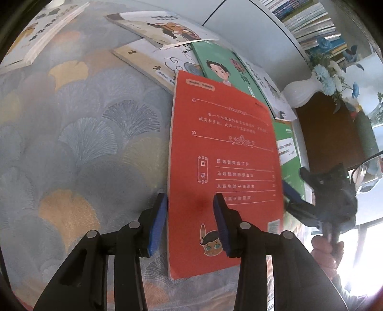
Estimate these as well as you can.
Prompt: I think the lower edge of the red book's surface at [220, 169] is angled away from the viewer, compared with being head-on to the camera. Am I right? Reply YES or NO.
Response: NO

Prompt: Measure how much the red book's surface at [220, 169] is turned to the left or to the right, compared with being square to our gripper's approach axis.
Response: 23° to the right

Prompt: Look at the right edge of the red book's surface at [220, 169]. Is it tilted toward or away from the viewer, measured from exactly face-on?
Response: away from the viewer

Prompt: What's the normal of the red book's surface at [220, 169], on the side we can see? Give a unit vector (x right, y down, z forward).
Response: (0.37, -0.27, -0.89)

